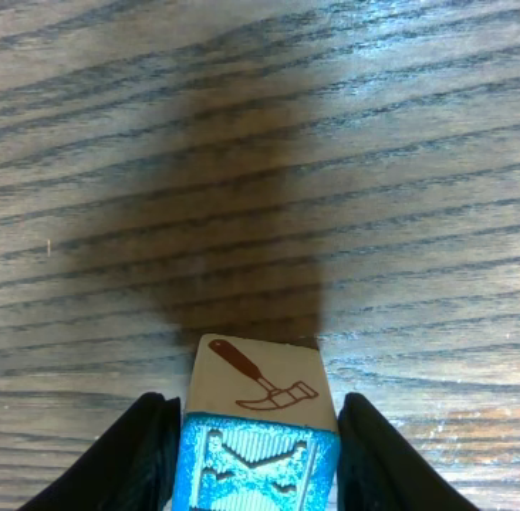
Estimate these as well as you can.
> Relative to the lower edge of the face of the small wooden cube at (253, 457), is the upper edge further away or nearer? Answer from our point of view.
nearer
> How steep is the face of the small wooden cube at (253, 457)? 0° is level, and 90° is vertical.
11°
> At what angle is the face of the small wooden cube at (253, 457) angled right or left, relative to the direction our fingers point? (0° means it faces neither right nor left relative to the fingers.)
0°
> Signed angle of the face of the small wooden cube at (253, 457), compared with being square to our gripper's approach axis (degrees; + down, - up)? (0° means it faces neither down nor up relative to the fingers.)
-18
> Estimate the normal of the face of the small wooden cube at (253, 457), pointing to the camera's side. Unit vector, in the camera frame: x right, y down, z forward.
(0.04, 0.14, -0.99)
